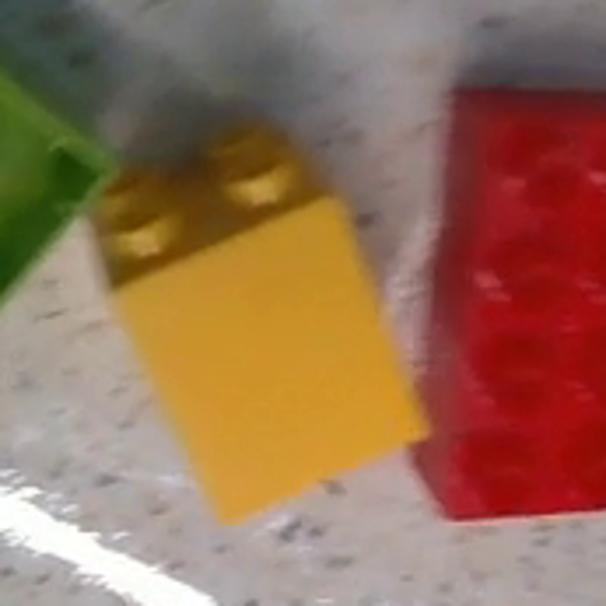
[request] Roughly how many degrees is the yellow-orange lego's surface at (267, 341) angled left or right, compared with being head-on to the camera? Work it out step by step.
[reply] Normal (right, down, forward): [0.22, 0.35, -0.91]
Result: right by 12 degrees
